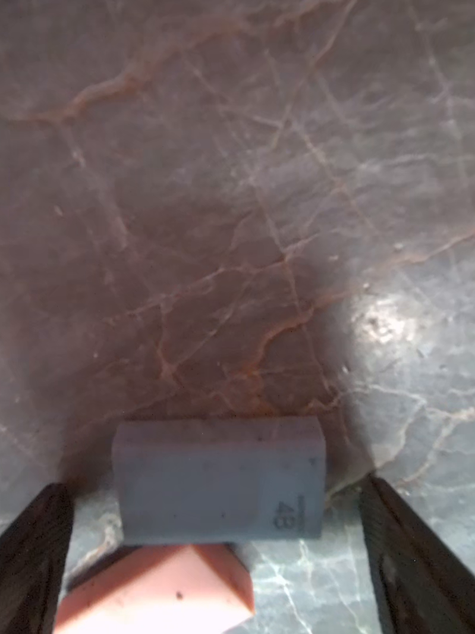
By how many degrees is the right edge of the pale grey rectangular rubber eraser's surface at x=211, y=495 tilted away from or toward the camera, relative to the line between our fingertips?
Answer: toward the camera by 1 degree
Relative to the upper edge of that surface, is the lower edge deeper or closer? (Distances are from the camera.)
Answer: deeper
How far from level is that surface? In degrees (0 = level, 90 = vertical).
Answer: 1 degree
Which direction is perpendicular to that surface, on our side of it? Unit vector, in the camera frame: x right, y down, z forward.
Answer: (0.03, 0.38, -0.93)
